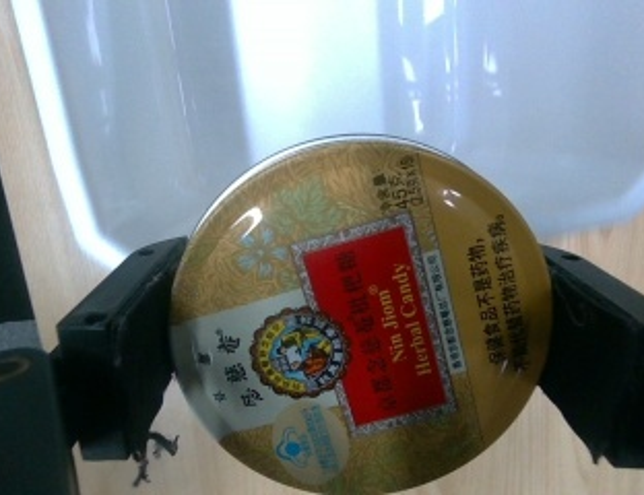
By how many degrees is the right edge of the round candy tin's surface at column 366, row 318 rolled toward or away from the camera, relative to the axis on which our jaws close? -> 0 deg
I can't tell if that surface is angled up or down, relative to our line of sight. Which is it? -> Down
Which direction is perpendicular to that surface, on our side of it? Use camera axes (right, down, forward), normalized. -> x=0.05, y=0.21, z=-0.98
